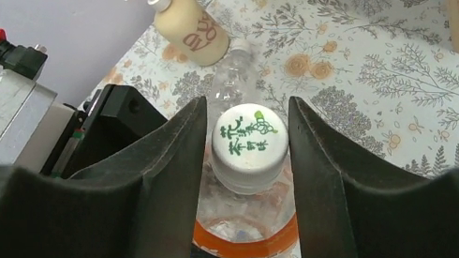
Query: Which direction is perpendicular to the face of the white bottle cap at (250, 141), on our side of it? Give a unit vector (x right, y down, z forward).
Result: x=0.00, y=-0.44, z=-0.90
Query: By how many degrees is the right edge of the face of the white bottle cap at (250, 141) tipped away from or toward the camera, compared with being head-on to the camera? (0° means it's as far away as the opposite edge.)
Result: away by 3°
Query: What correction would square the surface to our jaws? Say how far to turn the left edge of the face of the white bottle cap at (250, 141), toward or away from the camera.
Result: turn it away from the camera by 3°
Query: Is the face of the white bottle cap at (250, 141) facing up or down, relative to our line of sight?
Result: up
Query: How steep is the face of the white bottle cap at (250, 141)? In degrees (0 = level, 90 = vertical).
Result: 32°
